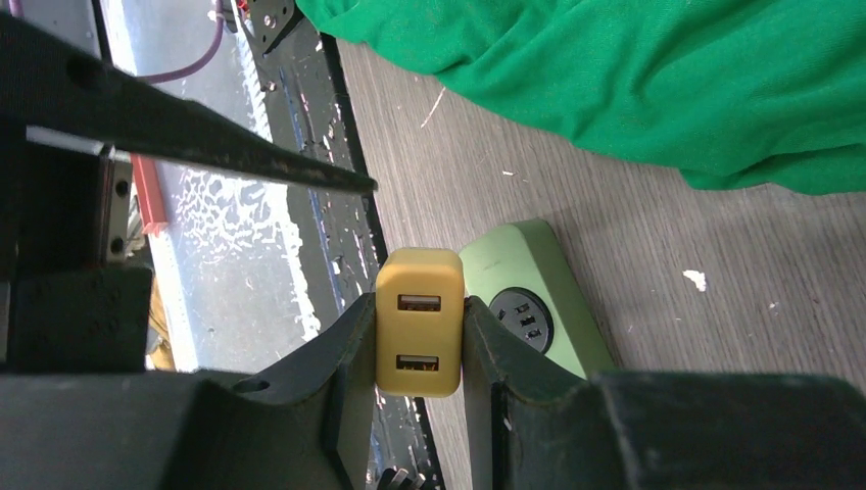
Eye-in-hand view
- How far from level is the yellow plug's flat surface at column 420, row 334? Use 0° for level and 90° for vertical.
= 40°
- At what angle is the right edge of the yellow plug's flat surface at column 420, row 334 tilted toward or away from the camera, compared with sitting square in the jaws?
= 4° toward
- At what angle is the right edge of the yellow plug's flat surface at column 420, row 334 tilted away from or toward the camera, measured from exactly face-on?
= 5° toward
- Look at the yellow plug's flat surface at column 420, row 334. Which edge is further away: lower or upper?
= lower
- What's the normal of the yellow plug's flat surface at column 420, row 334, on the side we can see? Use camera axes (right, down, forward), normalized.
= (-0.05, 0.12, -0.99)
